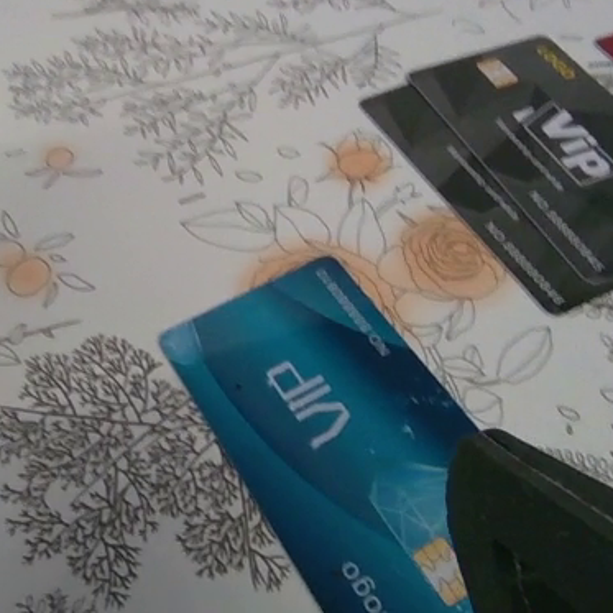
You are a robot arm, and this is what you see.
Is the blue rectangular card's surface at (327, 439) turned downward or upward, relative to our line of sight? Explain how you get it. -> Normal (right, down, forward): x=0.17, y=-0.49, z=-0.85
Result: Up
